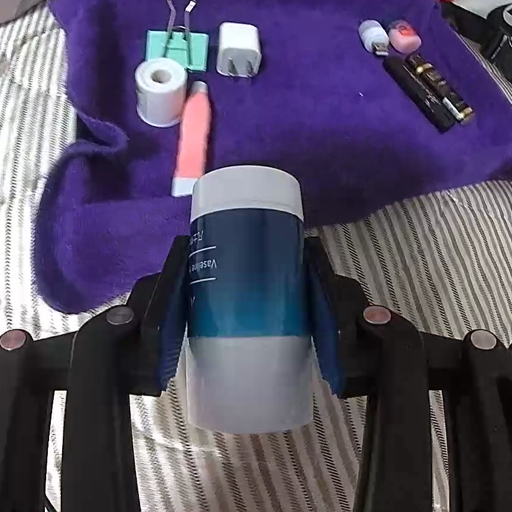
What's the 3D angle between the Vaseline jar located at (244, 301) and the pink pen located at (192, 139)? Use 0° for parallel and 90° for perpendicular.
11°

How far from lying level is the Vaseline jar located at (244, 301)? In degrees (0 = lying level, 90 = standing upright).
9°

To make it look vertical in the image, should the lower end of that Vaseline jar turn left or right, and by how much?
turn it left by 1°

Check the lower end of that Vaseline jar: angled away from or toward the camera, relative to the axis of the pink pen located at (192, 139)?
away

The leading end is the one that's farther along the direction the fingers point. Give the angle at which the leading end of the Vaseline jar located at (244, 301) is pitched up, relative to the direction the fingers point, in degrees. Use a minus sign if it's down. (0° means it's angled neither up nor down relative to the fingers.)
49

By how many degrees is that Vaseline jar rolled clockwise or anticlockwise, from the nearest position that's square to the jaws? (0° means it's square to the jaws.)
anticlockwise by 2°

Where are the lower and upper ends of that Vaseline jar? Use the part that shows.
(247, 434) and (241, 165)

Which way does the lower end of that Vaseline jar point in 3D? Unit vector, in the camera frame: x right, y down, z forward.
x=0.03, y=0.99, z=-0.17

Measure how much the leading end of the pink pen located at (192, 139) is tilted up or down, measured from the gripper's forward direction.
up by 38°

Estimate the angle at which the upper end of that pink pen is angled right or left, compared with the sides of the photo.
right by 8°

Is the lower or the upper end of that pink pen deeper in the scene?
upper

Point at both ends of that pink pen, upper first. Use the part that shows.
(201, 82) and (184, 197)

